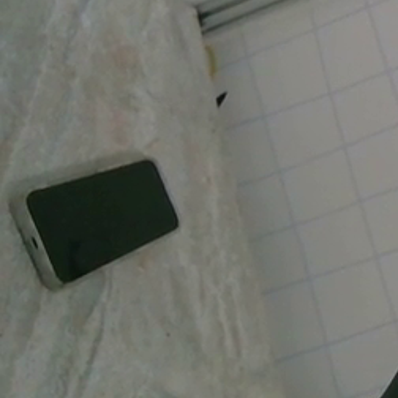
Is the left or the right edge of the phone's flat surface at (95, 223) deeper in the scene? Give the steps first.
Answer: Normal (right, down, forward): (0.79, -0.32, -0.53)
Result: Right
